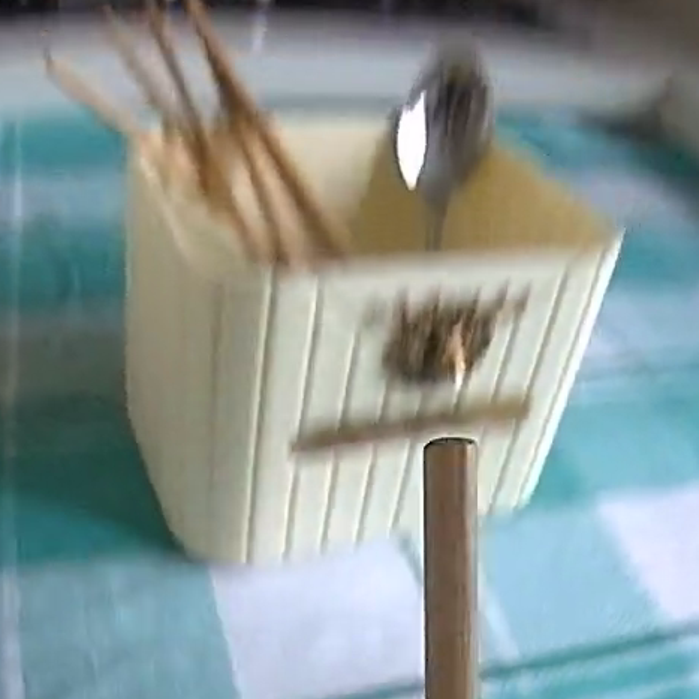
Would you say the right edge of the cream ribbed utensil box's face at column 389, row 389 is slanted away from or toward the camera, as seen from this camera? Away.
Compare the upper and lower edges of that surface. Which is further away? Lower.
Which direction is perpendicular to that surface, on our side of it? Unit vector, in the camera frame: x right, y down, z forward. (0.38, 0.56, -0.73)
